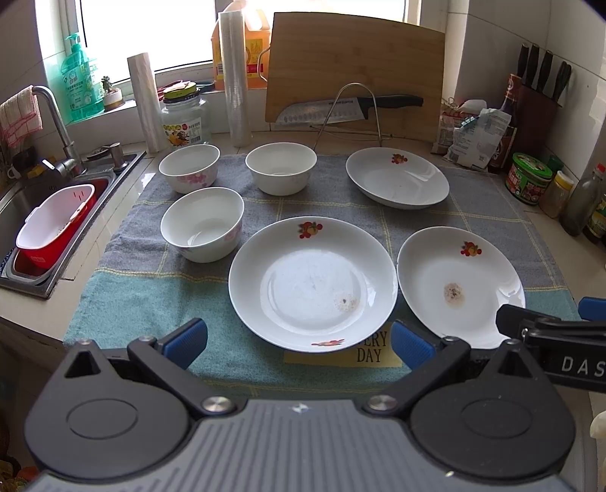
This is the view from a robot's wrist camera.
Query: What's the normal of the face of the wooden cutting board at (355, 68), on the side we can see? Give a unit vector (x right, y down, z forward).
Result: x=-0.12, y=0.41, z=-0.91
